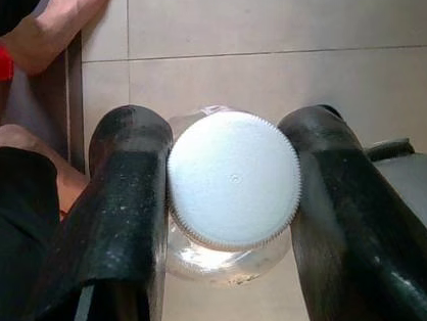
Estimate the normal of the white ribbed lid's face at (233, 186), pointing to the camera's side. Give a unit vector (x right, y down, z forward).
x=0.06, y=-0.19, z=-0.98

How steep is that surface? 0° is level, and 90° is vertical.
22 degrees

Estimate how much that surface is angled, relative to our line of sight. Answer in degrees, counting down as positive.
-8

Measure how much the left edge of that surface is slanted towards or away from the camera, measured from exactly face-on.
Towards the camera by 6 degrees

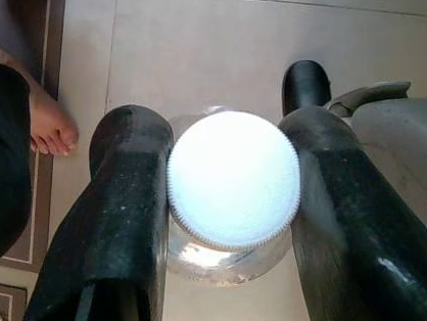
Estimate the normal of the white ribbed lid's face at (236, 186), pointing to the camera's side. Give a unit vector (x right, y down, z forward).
x=0.03, y=-0.32, z=-0.95

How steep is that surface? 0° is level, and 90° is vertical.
32 degrees

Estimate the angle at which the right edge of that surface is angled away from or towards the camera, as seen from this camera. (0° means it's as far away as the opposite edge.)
Away from the camera by 5 degrees

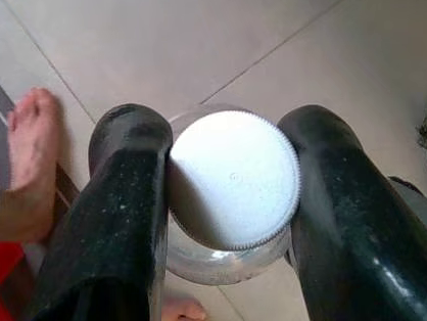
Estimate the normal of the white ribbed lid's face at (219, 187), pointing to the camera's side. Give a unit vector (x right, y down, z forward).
x=-0.07, y=-0.22, z=-0.97

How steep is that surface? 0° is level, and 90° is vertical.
25 degrees

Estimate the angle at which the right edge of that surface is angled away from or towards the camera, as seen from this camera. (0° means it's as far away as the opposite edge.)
Towards the camera by 3 degrees

